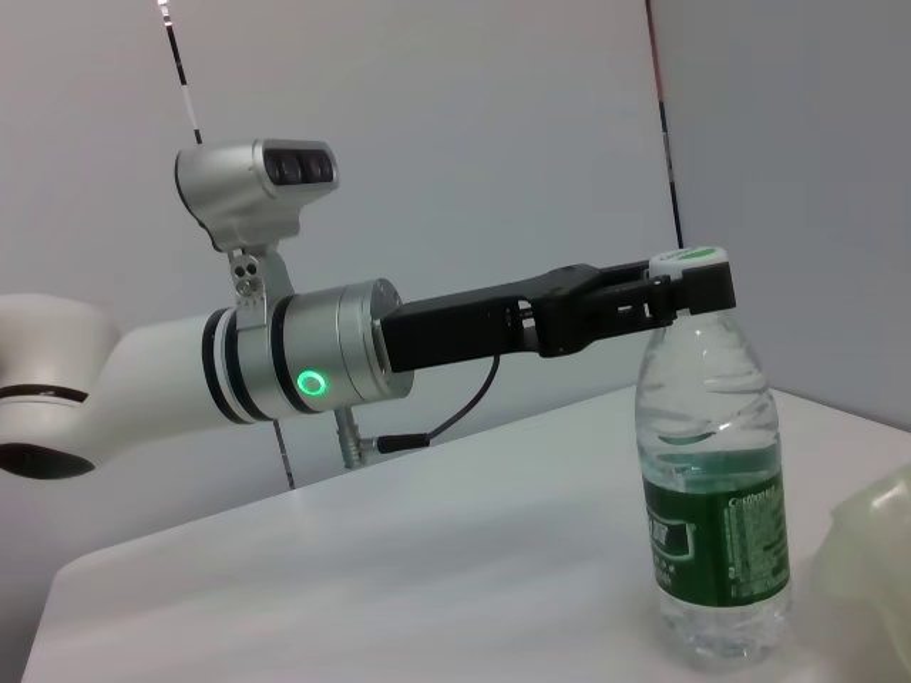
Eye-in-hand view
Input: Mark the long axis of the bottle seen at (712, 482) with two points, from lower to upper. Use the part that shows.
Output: (731, 668) and (696, 310)
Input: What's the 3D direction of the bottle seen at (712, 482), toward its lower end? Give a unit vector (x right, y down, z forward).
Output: (0.13, 0.98, 0.13)
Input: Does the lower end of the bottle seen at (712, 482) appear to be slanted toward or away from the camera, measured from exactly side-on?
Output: Away.
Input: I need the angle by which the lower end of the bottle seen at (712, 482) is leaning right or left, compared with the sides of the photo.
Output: Right by 6°.
